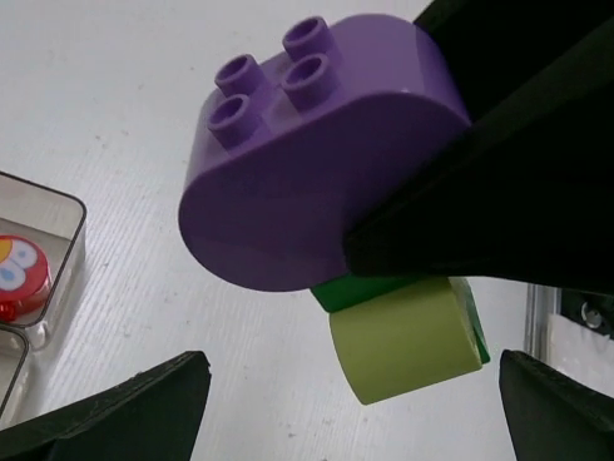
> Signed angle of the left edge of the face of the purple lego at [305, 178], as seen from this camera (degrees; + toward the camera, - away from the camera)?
-2
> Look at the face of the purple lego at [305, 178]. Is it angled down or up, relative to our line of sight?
down
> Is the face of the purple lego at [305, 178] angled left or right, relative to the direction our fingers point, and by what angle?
3 degrees right
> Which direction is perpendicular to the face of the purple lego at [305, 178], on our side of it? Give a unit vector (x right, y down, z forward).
[-0.03, 0.63, -0.78]
